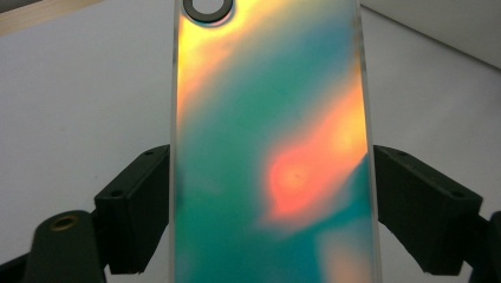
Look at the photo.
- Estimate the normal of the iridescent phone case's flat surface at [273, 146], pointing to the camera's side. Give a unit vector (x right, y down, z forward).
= [0.04, -0.14, -0.99]
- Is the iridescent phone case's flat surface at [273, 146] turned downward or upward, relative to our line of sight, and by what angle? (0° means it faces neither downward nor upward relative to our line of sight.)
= 7 deg upward
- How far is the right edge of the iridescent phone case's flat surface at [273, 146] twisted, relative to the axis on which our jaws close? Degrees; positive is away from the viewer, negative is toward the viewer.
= 2
